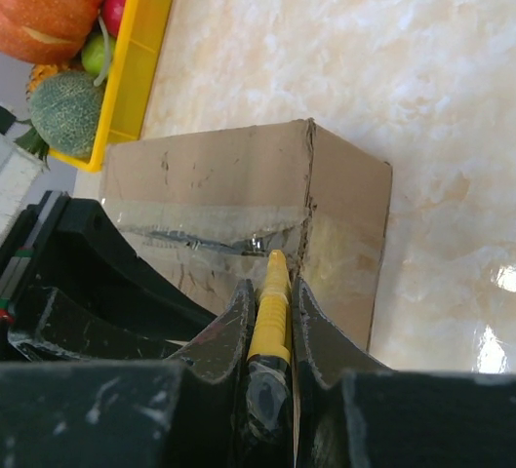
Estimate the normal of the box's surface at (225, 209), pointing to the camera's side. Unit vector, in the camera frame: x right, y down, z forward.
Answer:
x=-0.68, y=-0.09, z=-0.73
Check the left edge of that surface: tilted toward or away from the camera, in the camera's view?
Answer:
away
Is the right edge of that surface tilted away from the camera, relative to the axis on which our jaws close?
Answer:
no
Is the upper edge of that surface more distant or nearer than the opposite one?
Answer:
more distant
